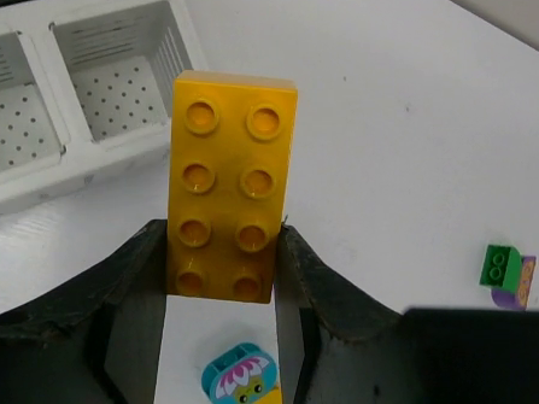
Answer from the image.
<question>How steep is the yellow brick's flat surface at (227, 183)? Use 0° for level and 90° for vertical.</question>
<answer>29 degrees.</answer>
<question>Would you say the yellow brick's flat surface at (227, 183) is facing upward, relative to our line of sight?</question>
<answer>No.</answer>
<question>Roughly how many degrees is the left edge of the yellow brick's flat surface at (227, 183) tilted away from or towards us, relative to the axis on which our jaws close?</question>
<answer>0 degrees.</answer>
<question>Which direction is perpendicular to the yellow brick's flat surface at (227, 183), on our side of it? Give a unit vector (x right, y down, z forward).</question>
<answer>x=0.05, y=0.35, z=-0.93</answer>
